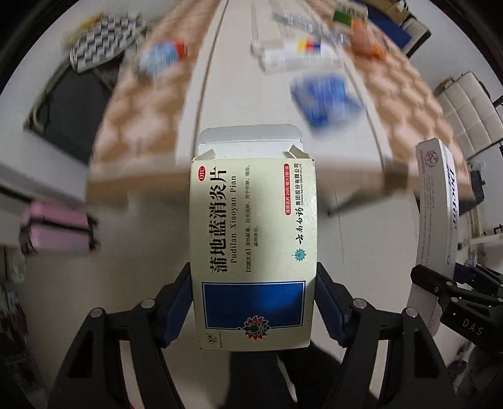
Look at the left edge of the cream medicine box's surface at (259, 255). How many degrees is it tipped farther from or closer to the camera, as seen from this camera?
closer by 2°
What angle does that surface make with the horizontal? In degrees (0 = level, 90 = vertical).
6°
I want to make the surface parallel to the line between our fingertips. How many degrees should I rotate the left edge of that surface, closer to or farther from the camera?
0°
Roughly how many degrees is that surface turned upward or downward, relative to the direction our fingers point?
up by 20°
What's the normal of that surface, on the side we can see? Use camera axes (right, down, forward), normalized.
(0.00, -0.12, -0.99)
